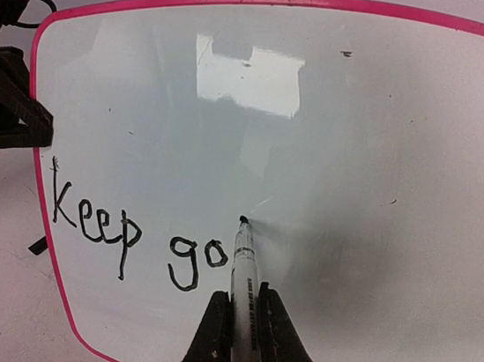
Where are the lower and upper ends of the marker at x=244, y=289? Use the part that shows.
x=245, y=361 and x=243, y=216
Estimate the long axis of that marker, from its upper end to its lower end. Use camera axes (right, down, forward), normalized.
[0.00, 0.32, -0.95]
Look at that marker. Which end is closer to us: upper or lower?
the lower end
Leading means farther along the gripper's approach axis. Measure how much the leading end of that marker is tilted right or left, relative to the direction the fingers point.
0°
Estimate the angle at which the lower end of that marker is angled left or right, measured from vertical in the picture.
right by 1°
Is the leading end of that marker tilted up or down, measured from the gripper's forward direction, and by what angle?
down by 13°
